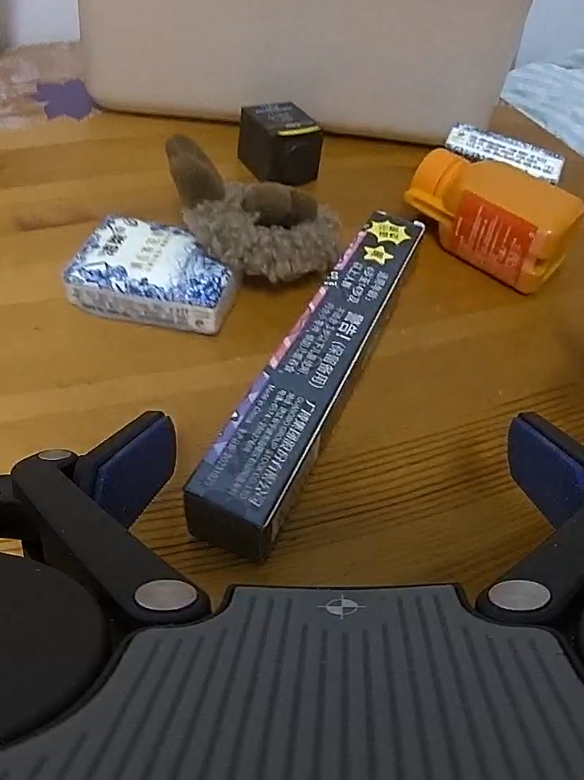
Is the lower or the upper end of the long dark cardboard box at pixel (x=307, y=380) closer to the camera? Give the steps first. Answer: Ends: upper (x=404, y=214); lower (x=208, y=544)
Axis, lower to upper (right, down, forward): x=0.40, y=-0.66, z=0.63
Result: the lower end
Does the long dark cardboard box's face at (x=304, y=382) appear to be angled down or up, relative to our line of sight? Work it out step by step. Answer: Normal (right, down, forward): x=0.13, y=-0.64, z=-0.76
Result: up
